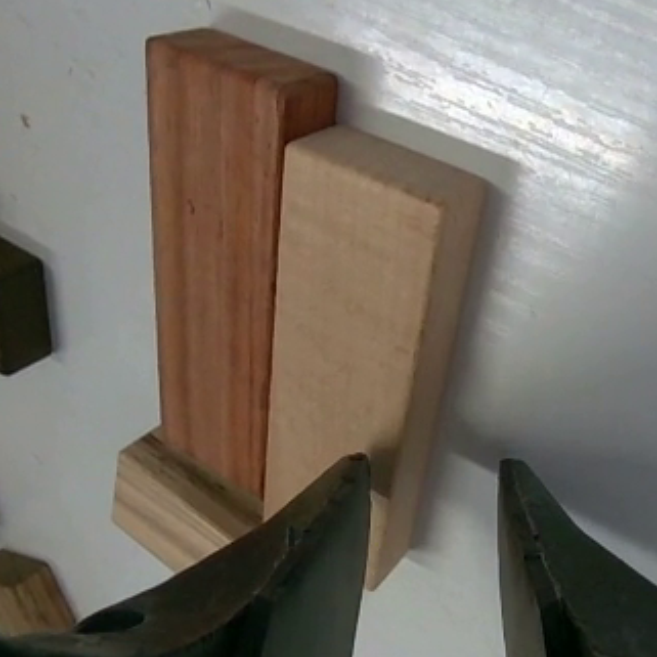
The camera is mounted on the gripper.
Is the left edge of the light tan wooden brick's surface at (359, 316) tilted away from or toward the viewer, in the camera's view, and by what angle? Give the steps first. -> Normal (right, down, forward): [-0.55, 0.42, -0.72]
Result: away by 35 degrees
